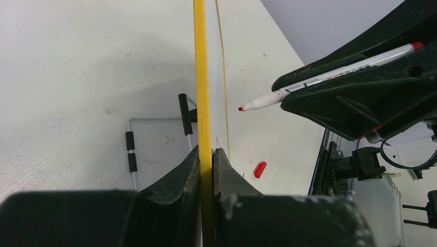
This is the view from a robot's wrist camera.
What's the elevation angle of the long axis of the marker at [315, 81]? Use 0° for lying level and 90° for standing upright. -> 47°
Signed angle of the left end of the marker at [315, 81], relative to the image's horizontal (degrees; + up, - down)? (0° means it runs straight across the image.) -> -20
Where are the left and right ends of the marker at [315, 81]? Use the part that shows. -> [238, 109] and [422, 42]
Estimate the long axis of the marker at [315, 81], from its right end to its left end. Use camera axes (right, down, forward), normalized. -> x=-0.94, y=0.34, z=0.06
